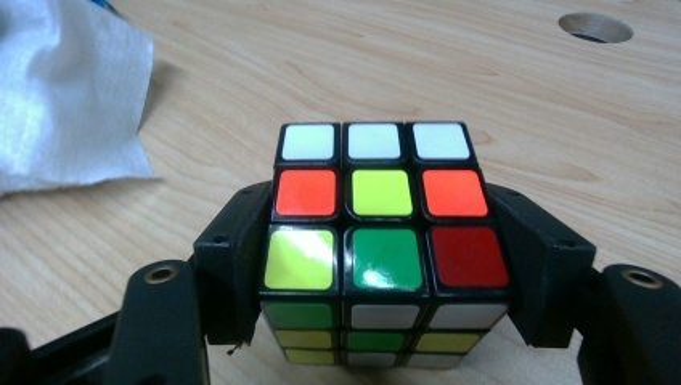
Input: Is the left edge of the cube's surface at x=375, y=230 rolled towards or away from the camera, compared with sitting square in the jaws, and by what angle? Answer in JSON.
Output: {"direction": "away", "degrees": 2}
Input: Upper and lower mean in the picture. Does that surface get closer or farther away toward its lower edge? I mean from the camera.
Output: Closer
